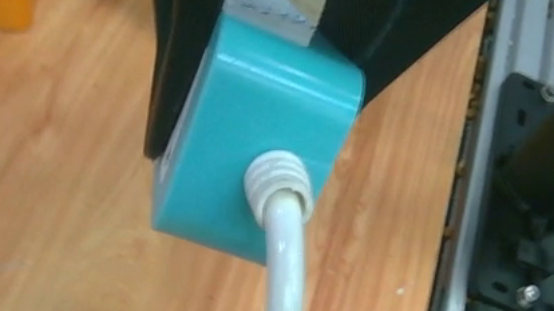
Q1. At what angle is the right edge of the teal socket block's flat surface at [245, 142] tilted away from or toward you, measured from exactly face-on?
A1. Away by 3 deg.

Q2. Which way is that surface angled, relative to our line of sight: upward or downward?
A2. Down.

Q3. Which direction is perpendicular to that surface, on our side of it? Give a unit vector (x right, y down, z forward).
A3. (0.10, 0.29, -0.95)

